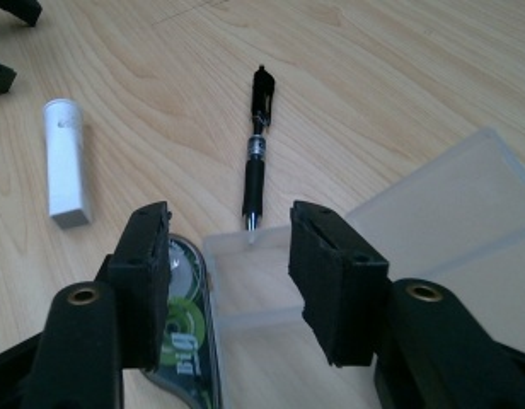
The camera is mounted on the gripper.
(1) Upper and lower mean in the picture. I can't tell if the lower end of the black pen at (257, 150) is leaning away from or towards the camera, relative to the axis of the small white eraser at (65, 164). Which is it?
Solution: towards
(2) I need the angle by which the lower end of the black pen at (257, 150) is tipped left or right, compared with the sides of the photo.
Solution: left by 5 degrees
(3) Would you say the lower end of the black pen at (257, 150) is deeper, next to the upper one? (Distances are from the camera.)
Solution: no
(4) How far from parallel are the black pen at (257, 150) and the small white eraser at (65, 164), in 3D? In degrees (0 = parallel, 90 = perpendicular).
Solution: 23 degrees
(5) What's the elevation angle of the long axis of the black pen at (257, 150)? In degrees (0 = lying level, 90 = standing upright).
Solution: 1 degree
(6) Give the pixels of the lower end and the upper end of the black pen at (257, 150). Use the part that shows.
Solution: (249, 229) and (265, 65)
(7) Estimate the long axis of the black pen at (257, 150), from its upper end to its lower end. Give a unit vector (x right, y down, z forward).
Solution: [-0.06, 0.83, -0.56]
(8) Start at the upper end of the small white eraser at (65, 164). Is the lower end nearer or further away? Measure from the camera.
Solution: nearer
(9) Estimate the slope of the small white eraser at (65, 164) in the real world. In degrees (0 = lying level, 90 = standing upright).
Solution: 3 degrees
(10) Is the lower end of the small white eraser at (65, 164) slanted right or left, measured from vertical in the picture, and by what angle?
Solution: right by 5 degrees
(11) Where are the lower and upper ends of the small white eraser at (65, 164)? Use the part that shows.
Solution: (70, 227) and (60, 99)
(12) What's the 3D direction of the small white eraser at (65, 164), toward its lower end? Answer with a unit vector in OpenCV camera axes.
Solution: [0.32, 0.83, -0.45]
